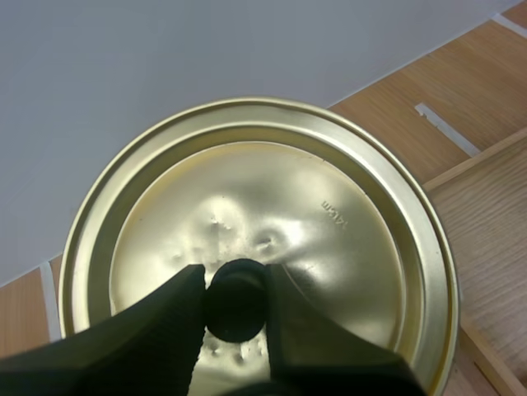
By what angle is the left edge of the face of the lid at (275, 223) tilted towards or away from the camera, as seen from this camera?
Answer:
3° away from the camera.
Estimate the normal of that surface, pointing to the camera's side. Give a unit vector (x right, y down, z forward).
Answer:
(-0.10, -0.15, -0.98)
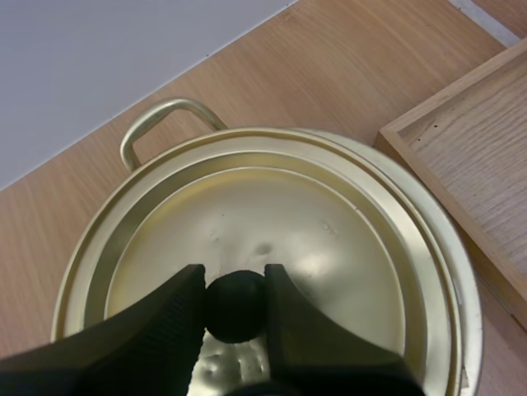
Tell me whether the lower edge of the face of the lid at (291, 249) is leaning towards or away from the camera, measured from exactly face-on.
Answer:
Towards the camera.
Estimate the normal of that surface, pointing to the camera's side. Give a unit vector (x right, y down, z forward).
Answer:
(-0.13, -0.35, -0.93)
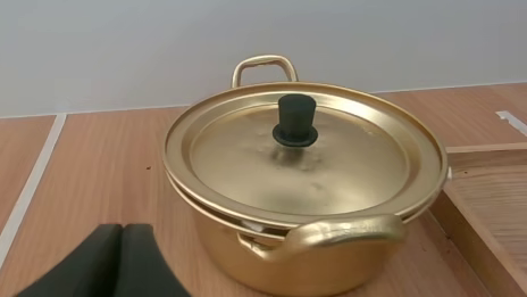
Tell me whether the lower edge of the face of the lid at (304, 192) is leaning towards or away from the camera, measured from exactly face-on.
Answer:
Towards the camera.
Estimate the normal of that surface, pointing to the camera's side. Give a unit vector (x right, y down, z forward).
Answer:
(0.01, -0.85, -0.52)
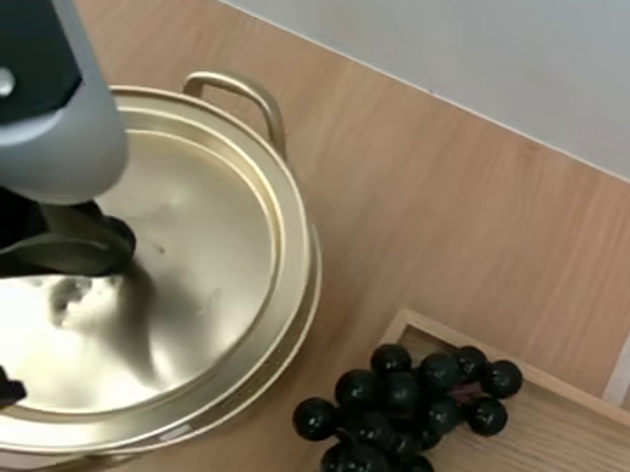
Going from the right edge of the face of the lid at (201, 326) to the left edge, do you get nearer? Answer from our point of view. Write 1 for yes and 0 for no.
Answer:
0
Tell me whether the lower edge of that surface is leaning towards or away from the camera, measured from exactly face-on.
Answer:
Towards the camera.
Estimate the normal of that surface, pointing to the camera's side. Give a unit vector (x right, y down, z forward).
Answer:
(-0.13, -0.41, -0.90)
